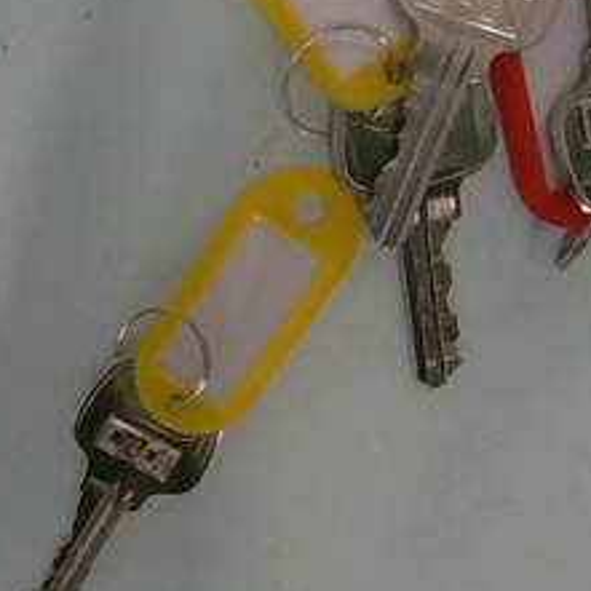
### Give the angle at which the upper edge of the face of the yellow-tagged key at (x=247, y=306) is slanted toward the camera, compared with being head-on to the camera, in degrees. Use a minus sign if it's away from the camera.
-2

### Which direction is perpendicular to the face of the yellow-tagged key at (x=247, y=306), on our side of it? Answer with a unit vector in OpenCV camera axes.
x=0.13, y=-0.04, z=-0.99

